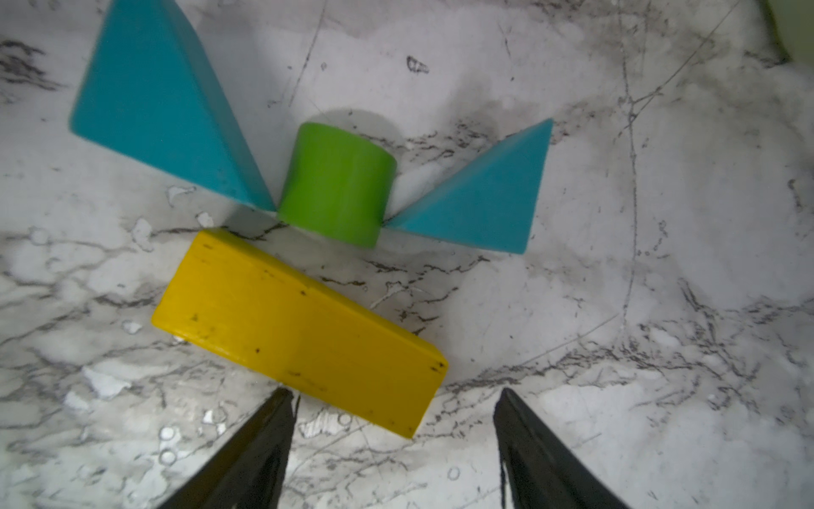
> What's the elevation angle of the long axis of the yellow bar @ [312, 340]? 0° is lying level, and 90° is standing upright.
1 degree
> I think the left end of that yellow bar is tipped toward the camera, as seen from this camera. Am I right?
Yes
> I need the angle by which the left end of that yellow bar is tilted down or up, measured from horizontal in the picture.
Up by 28 degrees
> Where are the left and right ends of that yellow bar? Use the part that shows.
[174, 267] and [435, 404]
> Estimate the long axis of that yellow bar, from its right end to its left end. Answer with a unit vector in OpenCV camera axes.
[-0.83, -0.50, -0.26]
